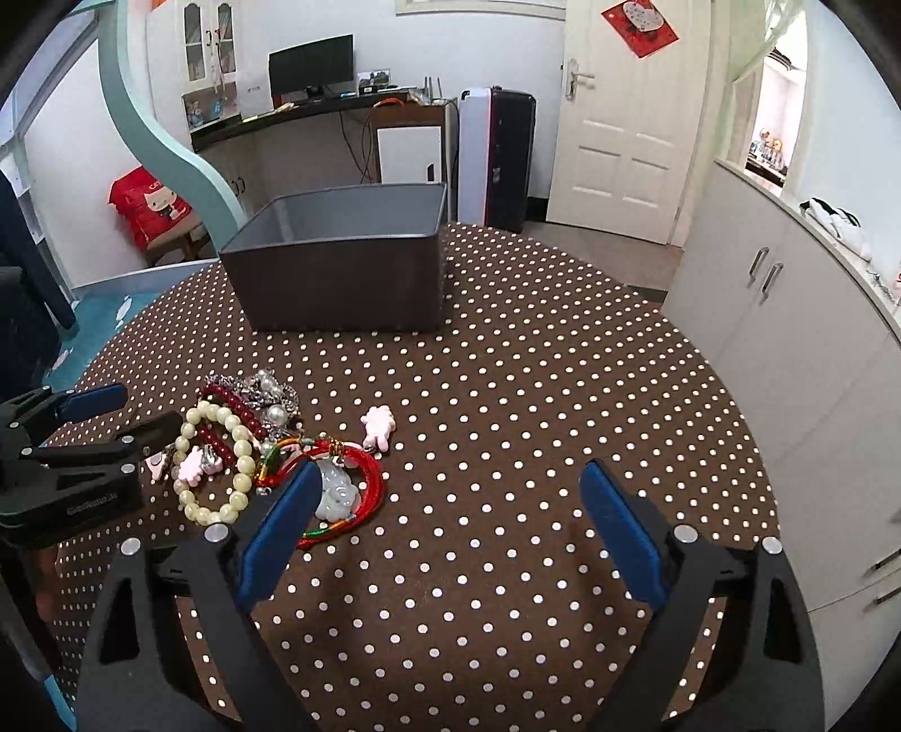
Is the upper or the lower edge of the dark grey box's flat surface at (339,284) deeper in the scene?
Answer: Lower
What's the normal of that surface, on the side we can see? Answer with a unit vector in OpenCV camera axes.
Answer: x=-0.05, y=0.75, z=-0.66
